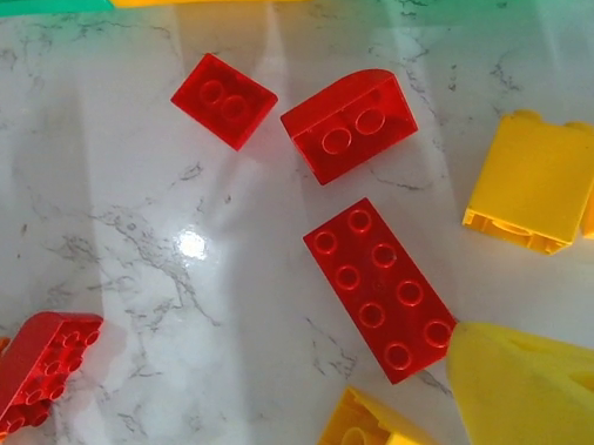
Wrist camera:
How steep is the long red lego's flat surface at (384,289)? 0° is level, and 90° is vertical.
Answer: 2°
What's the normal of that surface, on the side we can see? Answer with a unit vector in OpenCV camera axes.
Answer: (-0.24, -0.22, -0.95)
